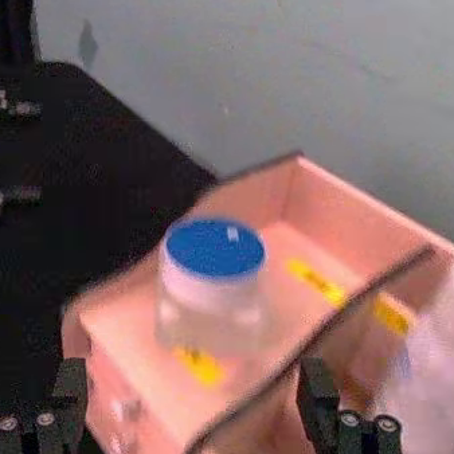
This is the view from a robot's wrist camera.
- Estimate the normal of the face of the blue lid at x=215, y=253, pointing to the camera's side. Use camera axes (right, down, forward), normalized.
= x=0.08, y=-0.82, z=-0.56
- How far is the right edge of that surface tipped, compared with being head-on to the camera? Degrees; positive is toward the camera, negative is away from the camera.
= -7
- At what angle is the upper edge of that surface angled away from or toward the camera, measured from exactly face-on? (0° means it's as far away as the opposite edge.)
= Away by 53°.
